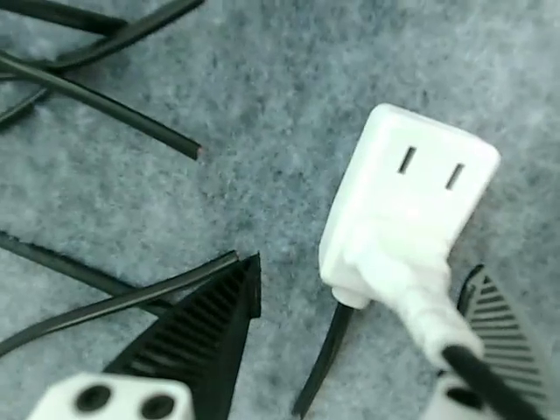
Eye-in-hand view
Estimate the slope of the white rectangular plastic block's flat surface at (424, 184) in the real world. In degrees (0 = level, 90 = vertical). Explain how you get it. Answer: Normal (right, down, forward): (-0.11, 0.35, -0.93)
Up: (-0.08, 0.35, -0.93)
Result: 1°
